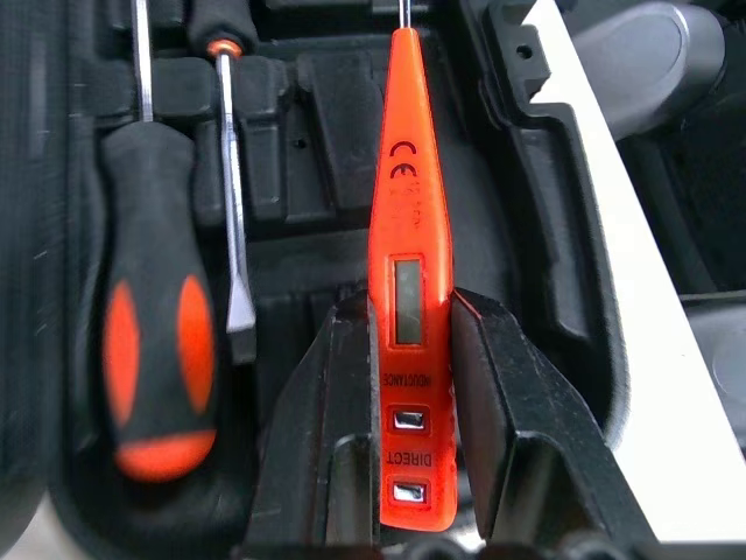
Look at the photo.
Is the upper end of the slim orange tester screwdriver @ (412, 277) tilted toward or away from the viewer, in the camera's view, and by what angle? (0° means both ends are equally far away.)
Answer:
away by 8°
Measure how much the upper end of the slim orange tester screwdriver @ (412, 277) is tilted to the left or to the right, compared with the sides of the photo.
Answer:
left by 2°
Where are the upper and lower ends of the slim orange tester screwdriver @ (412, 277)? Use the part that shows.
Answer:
(404, 21) and (419, 531)
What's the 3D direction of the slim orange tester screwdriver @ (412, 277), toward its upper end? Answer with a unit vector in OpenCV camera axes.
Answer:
x=-0.02, y=-0.99, z=0.10
